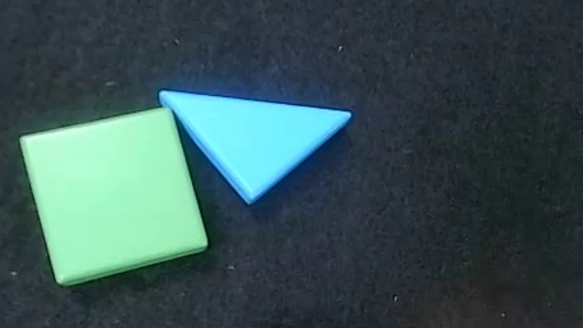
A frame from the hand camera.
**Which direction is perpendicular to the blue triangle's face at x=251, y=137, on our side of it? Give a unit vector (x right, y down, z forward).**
(0.15, -0.31, -0.94)

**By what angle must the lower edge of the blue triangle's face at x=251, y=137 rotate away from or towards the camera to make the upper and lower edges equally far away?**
Turn it 21° away from the camera

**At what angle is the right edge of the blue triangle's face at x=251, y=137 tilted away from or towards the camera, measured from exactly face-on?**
5° away

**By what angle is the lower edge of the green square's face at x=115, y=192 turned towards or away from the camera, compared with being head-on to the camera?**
14° towards

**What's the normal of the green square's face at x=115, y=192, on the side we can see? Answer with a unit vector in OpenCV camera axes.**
(0.14, -0.29, -0.95)

